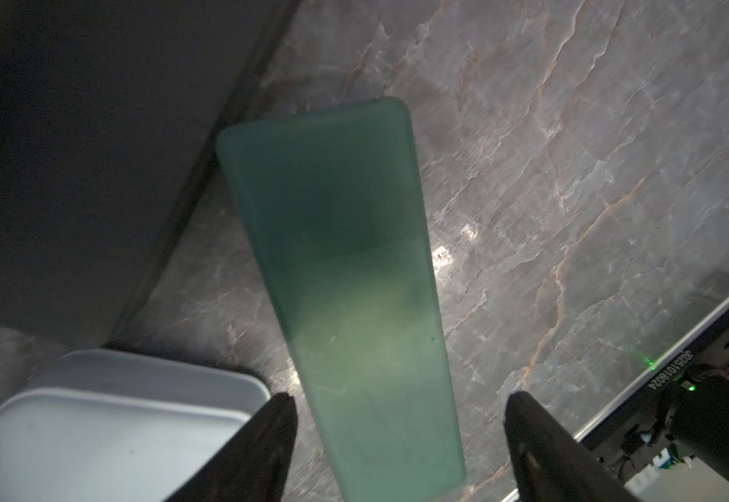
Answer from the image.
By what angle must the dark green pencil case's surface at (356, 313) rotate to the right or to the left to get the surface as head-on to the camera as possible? turn it 6° to the left
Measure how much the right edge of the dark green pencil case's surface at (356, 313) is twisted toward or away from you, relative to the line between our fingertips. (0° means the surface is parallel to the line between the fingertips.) 13° away from me
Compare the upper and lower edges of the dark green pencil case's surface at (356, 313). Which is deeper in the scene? the lower edge
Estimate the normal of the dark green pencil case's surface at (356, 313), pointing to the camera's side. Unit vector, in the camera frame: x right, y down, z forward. (0.12, 0.26, -0.96)
